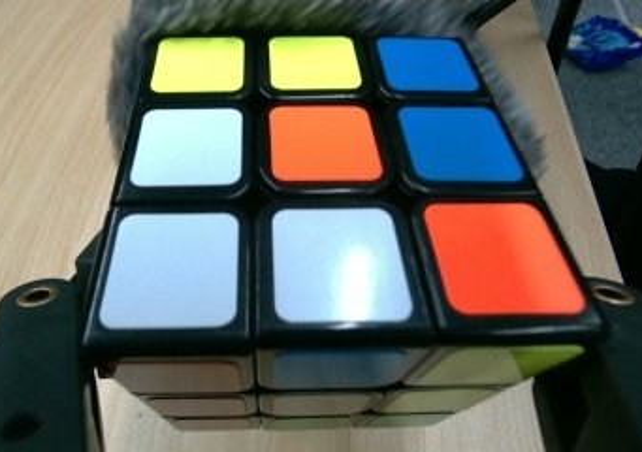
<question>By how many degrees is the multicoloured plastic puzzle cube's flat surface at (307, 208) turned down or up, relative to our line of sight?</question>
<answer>up by 33 degrees</answer>
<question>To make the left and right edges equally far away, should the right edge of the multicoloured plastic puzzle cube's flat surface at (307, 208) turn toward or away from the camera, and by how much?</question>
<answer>turn it toward the camera by 3 degrees</answer>
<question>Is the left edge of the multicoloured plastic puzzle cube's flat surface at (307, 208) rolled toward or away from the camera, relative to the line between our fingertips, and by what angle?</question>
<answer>away from the camera by 3 degrees</answer>
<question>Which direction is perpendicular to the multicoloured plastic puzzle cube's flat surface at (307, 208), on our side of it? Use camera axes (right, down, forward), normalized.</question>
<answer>x=0.07, y=-0.51, z=-0.86</answer>
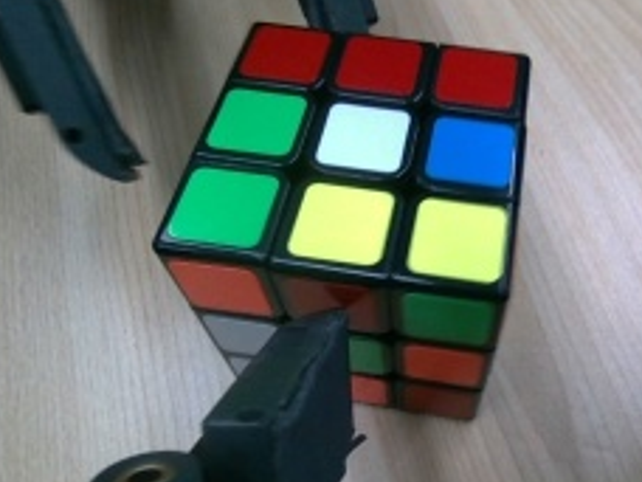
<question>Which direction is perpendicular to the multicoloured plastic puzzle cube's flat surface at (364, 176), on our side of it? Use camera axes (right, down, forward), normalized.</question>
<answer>x=-0.14, y=-0.54, z=-0.83</answer>
